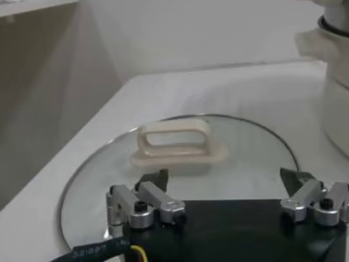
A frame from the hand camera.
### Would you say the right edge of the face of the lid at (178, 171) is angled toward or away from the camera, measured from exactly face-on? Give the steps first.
Normal (right, down, forward): (-0.17, -0.85, -0.50)
Result: toward

